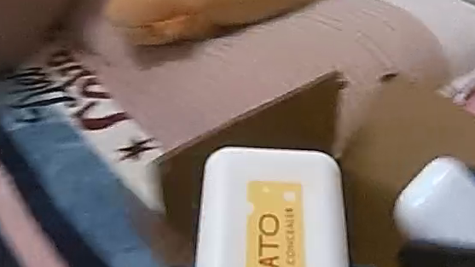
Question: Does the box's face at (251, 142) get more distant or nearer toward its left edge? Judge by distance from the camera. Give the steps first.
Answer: Normal (right, down, forward): [0.61, 0.45, -0.65]
Result: Nearer

